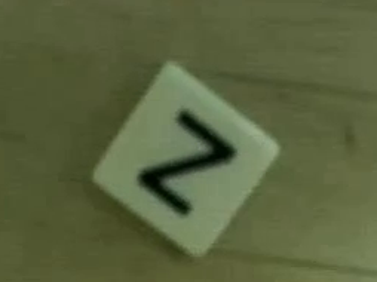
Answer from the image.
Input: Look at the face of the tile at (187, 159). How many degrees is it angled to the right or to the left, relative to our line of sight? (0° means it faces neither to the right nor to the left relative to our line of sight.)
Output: 2° to the left
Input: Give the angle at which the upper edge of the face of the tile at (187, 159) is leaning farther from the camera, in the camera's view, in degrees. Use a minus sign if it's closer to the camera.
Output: -6
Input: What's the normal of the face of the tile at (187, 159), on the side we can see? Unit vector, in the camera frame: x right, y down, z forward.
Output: x=-0.03, y=0.09, z=-1.00
